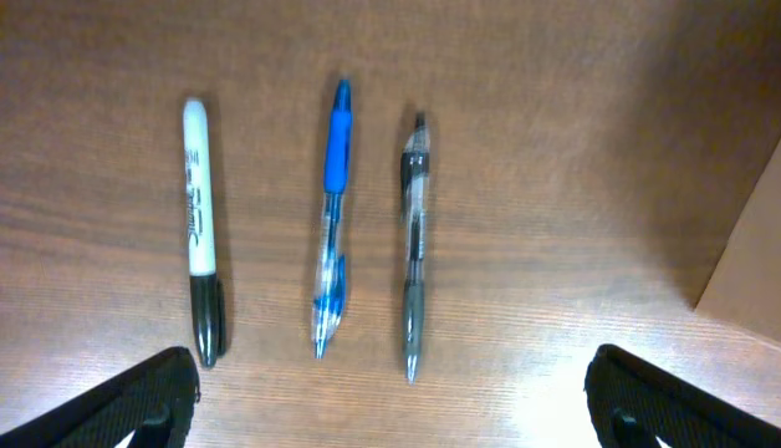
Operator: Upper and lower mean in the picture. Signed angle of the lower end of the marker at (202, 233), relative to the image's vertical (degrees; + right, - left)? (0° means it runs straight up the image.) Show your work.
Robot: Ends: lower (211, 367); upper (193, 98)
Result: 4
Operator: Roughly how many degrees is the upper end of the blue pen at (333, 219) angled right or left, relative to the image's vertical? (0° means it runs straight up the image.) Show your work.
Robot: Ends: upper (342, 79); lower (325, 357)
Result: Right by 4°.
